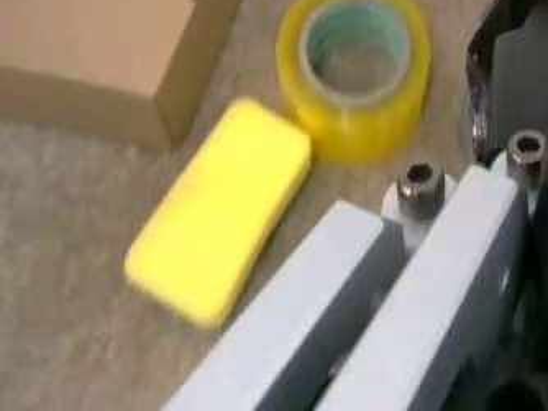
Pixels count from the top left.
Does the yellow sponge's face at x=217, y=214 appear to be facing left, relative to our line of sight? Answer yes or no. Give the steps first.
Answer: Normal (right, down, forward): [-0.11, -0.45, -0.89]
Result: Yes
